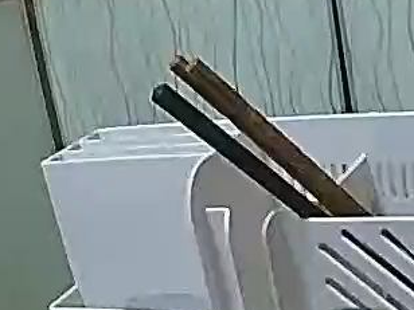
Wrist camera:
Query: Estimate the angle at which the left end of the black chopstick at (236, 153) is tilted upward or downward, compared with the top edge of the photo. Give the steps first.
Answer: Ends: left (155, 88); right (317, 219)
Result: 39 degrees up.
